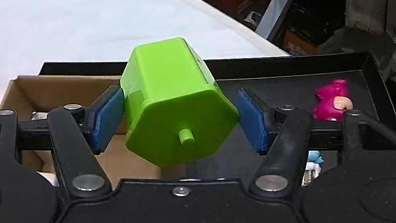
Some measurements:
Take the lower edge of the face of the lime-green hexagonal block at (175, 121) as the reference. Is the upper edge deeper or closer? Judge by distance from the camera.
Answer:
Closer.
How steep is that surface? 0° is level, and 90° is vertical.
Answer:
76 degrees.
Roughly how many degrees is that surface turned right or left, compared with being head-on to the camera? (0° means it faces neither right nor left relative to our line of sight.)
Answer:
14 degrees right.
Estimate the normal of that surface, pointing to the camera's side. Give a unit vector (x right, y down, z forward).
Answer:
(0.24, 0.66, -0.72)
